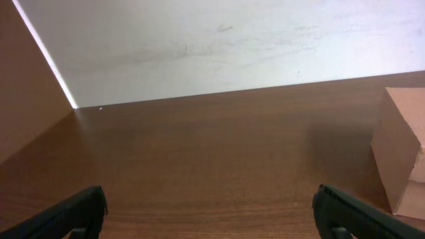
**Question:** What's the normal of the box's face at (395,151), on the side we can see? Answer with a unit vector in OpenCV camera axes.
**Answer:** x=-0.91, y=-0.07, z=0.40

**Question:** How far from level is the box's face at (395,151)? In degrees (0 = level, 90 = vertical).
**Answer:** 90°

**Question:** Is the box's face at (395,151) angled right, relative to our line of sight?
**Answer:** nope

